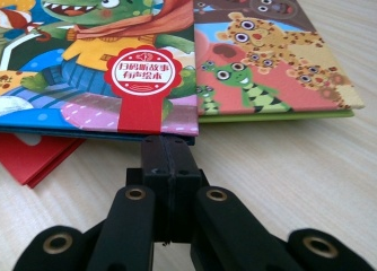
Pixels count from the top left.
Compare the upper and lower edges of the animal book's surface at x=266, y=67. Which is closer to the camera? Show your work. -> Normal (right, down, forward): [0.16, -0.52, -0.84]
Result: lower
